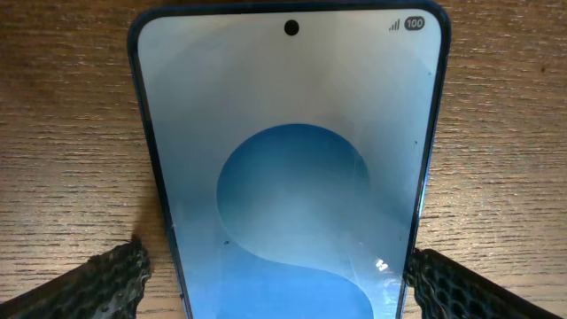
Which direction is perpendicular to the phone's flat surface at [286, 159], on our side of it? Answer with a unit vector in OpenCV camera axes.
[0.02, 0.37, -0.93]
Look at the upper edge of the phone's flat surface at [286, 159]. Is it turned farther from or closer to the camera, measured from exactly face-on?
Closer to the camera.
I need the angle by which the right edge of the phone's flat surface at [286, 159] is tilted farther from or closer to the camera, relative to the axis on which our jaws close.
1° farther from the camera.
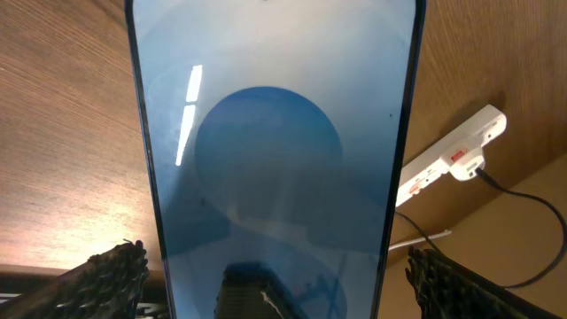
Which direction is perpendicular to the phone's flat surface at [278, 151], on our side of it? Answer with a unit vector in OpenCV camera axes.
[-0.09, 0.35, -0.93]
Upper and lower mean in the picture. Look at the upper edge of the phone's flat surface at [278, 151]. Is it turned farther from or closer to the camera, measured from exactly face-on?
Closer to the camera.
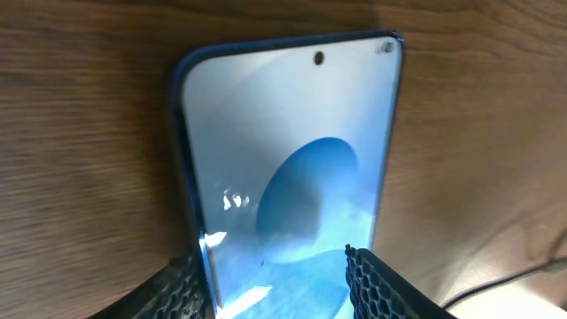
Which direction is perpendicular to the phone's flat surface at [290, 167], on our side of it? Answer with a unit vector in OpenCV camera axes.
[0.52, 0.33, -0.79]
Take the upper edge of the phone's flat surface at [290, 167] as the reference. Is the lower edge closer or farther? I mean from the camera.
Farther.
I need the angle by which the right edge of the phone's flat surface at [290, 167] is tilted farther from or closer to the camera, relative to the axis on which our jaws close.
32° farther from the camera.
